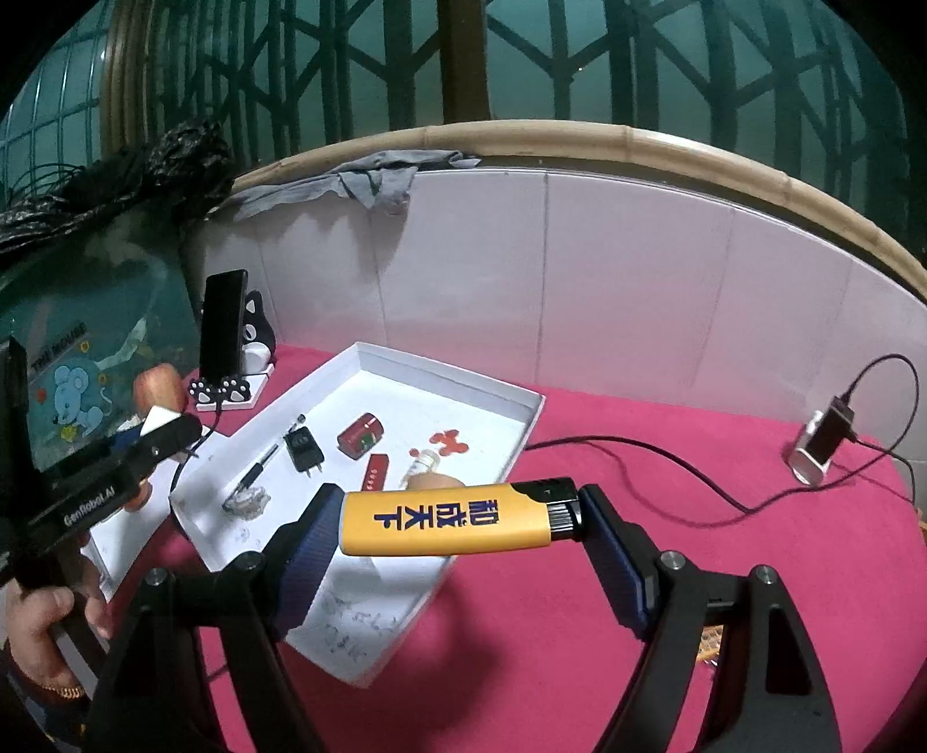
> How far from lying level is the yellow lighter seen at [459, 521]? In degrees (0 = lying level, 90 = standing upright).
0°
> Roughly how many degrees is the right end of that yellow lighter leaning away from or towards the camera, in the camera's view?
0°
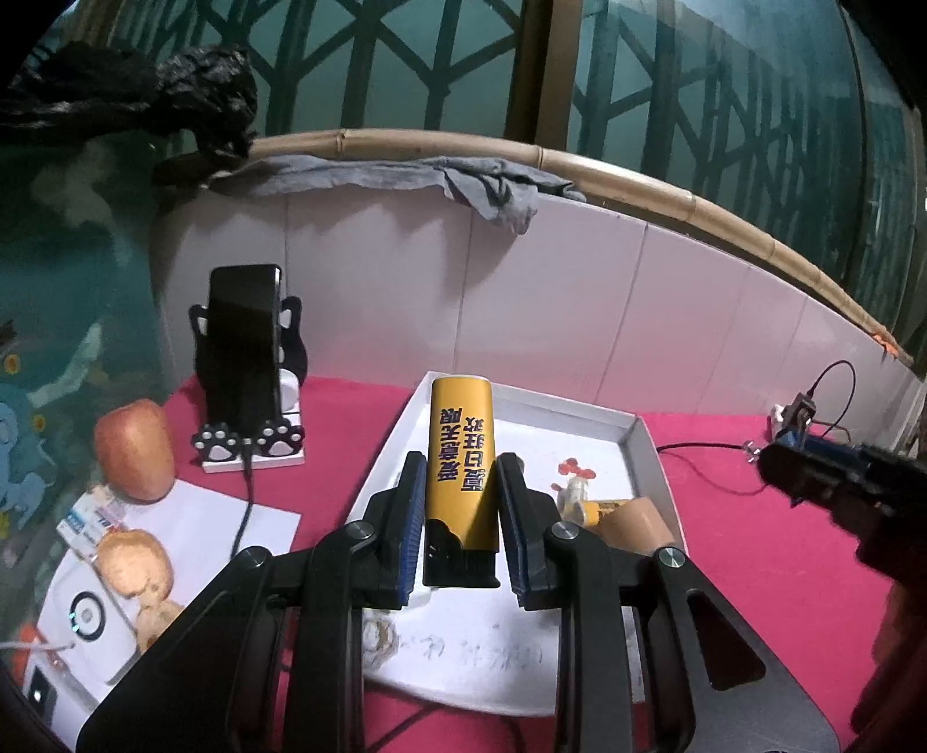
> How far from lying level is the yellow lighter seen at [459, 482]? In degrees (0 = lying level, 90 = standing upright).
25°
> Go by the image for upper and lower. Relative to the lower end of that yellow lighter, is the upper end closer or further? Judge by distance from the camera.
further
